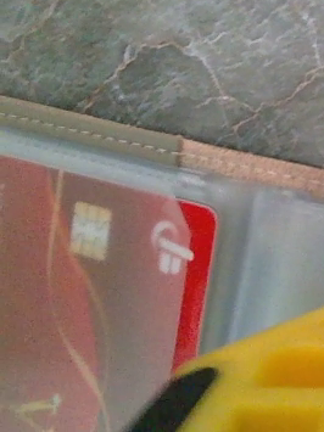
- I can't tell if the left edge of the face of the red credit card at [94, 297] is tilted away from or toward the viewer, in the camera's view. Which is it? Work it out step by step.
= Normal (right, down, forward): (-0.55, 0.20, -0.81)
Result: Away.
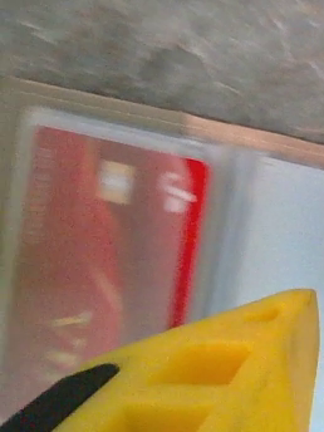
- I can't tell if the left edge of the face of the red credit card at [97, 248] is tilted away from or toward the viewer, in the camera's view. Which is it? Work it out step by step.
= Normal (right, down, forward): (-0.62, 0.12, -0.78)
Result: Away.
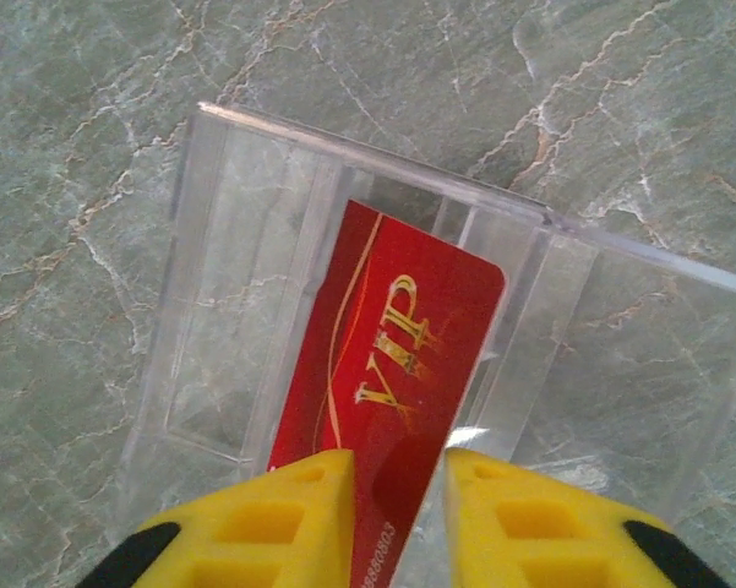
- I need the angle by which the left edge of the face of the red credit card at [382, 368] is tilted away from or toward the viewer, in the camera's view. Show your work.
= Normal (right, down, forward): (-0.72, -0.06, -0.69)
Result: 45° away.
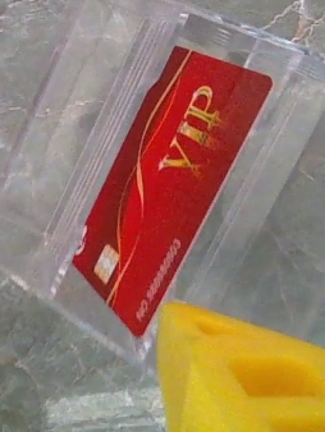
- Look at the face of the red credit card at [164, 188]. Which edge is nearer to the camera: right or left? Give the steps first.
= Normal (right, down, forward): (-0.65, -0.15, -0.75)
Result: Right.
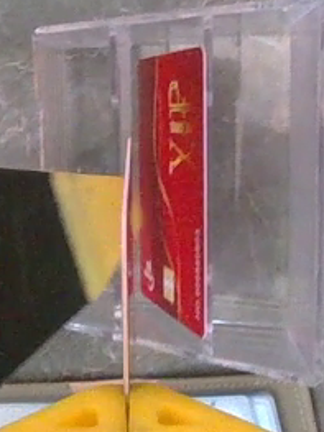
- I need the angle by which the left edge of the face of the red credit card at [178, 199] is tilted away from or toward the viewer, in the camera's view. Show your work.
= Normal (right, down, forward): (-0.89, 0.03, -0.45)
Result: 62° away.
